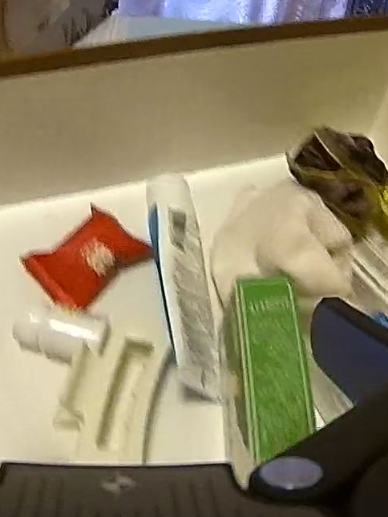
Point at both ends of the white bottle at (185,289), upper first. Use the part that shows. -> (165,175) and (203,403)
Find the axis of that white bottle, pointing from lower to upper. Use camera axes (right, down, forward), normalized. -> [-0.16, -0.84, 0.52]
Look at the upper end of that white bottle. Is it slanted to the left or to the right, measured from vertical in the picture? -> Left
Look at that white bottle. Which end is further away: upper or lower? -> Upper
